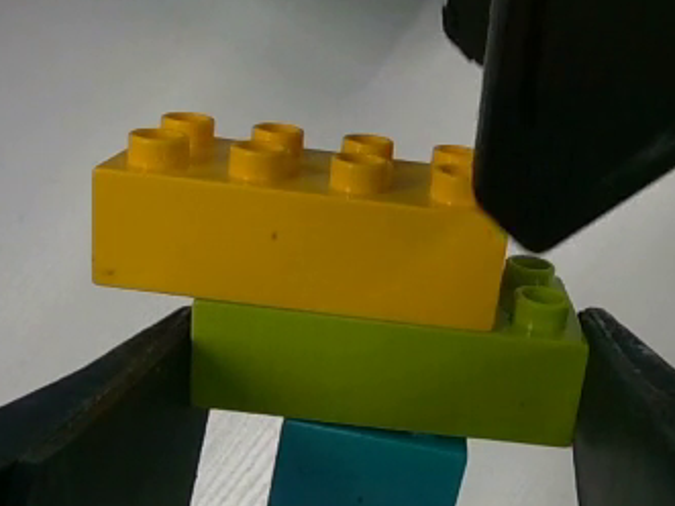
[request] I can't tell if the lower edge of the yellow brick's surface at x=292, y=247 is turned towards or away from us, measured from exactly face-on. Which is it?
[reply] away
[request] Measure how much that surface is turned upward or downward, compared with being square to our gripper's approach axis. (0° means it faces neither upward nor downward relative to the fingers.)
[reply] up by 33°
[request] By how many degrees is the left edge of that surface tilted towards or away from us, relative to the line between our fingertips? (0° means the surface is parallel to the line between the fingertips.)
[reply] away by 2°
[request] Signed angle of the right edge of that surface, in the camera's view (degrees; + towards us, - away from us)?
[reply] 11
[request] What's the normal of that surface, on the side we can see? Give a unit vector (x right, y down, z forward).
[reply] (-0.12, 0.32, -0.94)
